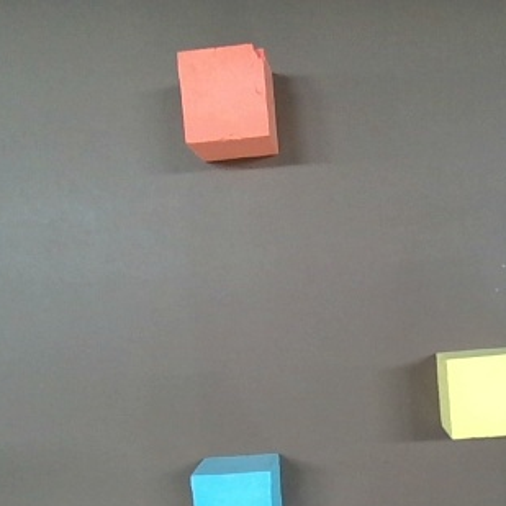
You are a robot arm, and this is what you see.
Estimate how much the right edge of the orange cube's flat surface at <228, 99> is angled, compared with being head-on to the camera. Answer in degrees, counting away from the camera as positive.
-10
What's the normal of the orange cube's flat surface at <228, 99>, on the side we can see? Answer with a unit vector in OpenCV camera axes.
[-0.13, 0.00, -0.99]
